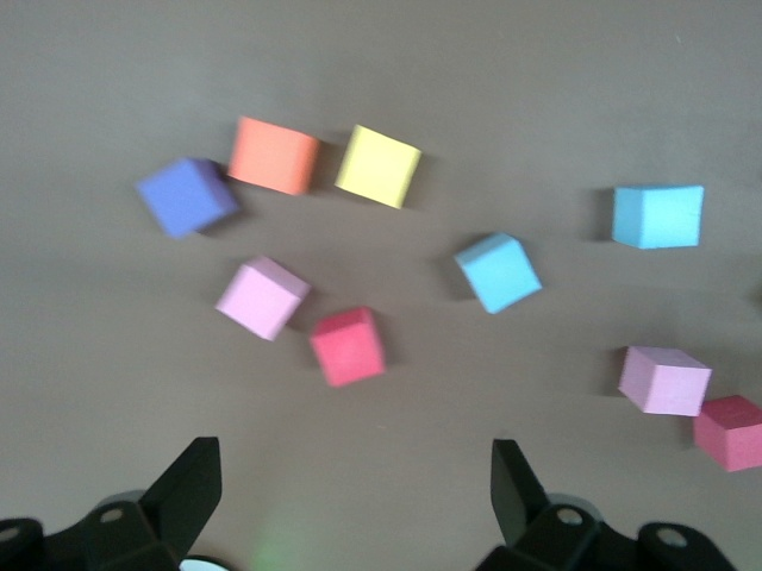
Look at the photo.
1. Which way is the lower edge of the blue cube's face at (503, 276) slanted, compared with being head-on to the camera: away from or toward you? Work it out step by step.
Normal (right, down, forward): x=0.00, y=0.23, z=-0.97
Result: away from me
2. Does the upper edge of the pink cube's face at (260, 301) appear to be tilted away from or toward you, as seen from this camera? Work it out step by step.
Normal (right, down, forward): x=0.00, y=0.23, z=-0.97
Result: toward me
